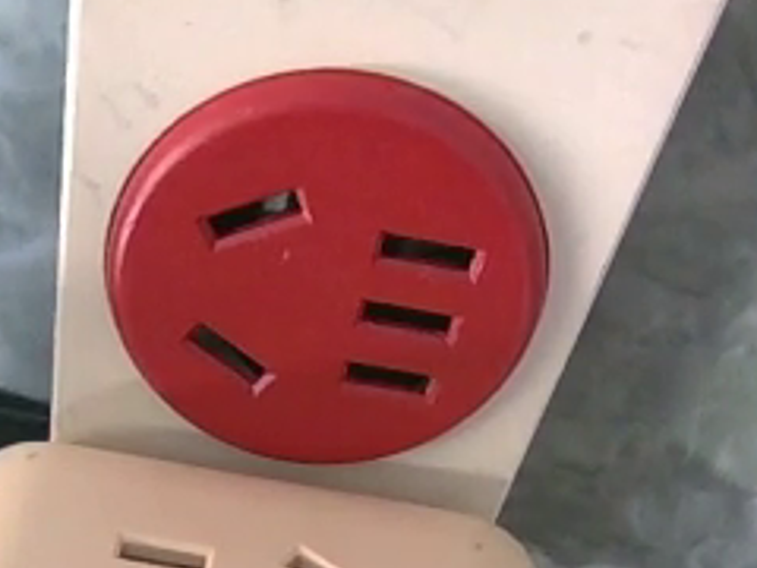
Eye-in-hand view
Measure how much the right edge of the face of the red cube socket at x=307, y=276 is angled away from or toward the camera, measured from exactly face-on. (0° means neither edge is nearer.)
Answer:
4 degrees toward
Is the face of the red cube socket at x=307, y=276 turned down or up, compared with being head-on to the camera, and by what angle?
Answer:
34 degrees down
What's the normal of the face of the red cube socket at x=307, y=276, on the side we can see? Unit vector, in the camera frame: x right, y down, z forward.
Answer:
[-0.01, 0.56, -0.83]
